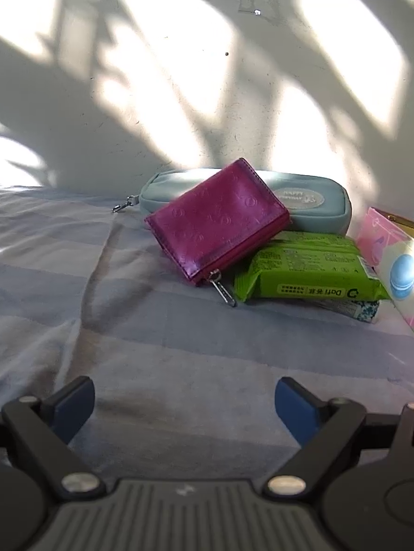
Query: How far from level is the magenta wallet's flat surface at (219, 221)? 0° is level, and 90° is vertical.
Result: 52 degrees
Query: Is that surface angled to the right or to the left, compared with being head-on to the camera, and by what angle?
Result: To the right by 1 degree
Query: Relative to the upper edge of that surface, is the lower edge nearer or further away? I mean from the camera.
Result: Nearer
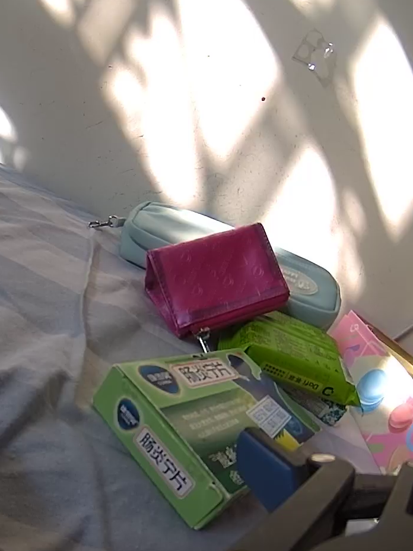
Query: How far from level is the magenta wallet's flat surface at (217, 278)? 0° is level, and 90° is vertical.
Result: 53 degrees
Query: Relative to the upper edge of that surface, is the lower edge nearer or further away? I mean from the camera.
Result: Nearer
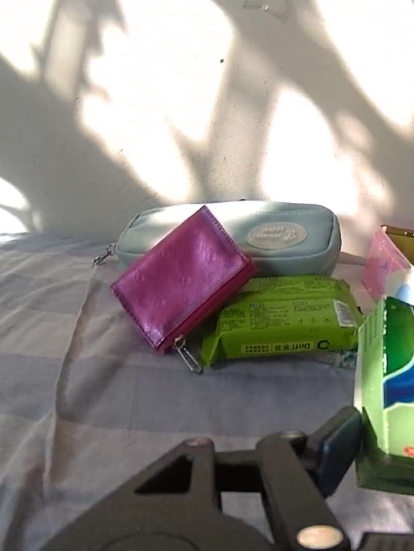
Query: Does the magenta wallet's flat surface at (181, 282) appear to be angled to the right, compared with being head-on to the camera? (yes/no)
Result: No
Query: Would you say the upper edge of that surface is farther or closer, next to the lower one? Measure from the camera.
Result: Farther
